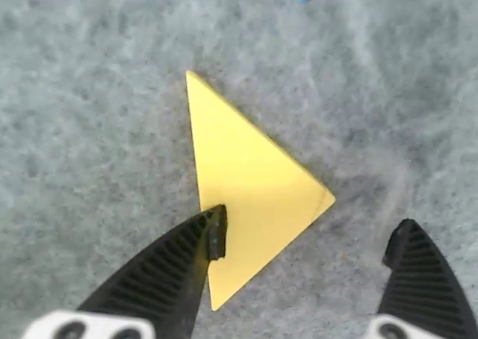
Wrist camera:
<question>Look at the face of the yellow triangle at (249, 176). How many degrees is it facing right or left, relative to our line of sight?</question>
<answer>5 degrees right</answer>
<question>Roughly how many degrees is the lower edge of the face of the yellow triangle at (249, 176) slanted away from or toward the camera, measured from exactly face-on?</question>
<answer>26 degrees away</answer>
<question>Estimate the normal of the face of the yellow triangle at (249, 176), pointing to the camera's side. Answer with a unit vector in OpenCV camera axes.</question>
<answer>[0.05, 0.42, -0.91]</answer>
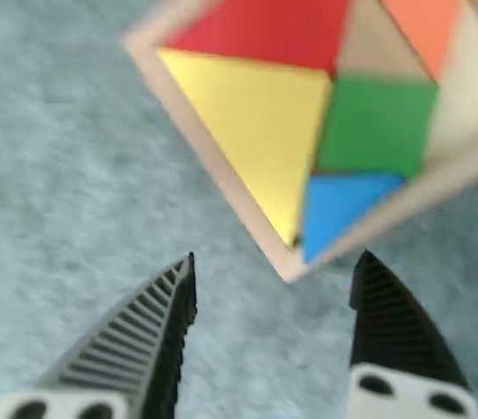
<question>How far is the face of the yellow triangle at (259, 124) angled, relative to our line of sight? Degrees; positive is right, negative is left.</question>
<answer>-9</answer>
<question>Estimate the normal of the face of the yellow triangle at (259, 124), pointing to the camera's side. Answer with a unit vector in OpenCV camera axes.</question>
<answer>[-0.21, 0.18, -0.96]</answer>
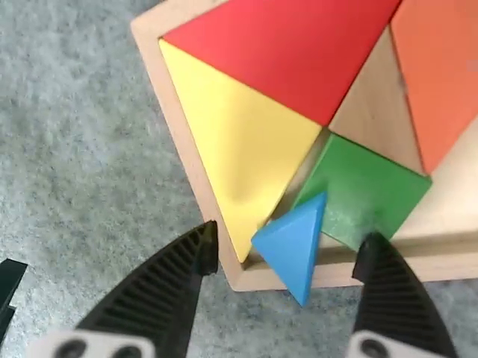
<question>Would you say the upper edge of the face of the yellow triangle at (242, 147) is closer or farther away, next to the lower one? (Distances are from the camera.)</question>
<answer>closer</answer>
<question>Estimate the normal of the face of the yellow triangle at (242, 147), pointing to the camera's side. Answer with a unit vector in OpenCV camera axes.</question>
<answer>[-0.38, 0.34, -0.86]</answer>
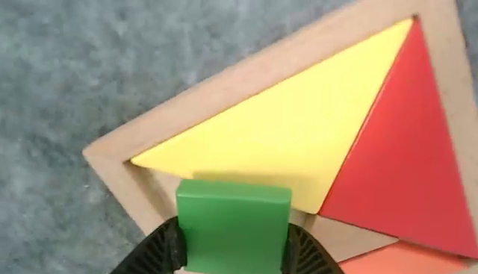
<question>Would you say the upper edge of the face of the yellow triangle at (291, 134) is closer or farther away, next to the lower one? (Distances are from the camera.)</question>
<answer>closer</answer>
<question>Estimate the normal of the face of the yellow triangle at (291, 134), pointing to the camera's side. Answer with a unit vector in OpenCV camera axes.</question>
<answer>[-0.04, 0.33, -0.94]</answer>
